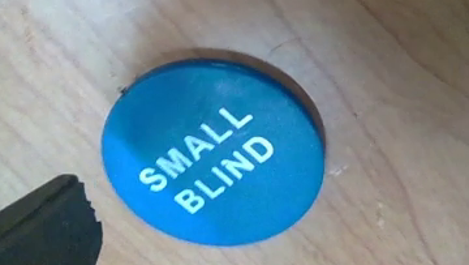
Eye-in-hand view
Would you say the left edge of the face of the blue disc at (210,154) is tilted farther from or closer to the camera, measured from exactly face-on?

Farther.

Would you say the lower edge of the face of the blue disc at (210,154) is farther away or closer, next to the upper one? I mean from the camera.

Farther away.

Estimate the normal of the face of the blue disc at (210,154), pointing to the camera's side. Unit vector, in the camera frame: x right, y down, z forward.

(-0.13, 0.55, -0.83)

